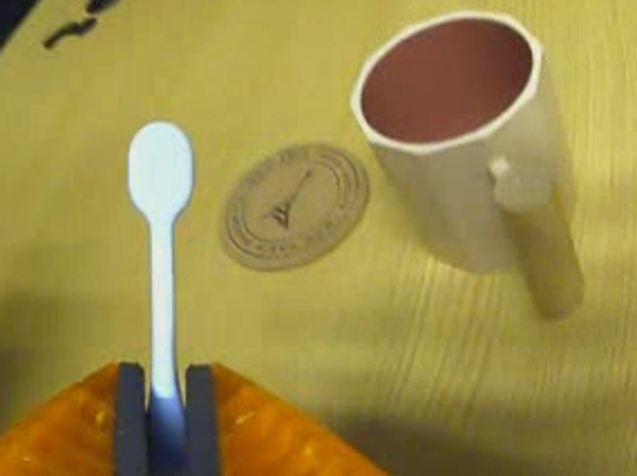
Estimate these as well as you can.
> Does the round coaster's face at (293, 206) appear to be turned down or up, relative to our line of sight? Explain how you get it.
Normal (right, down, forward): (-0.40, -0.52, -0.76)
Result: Up
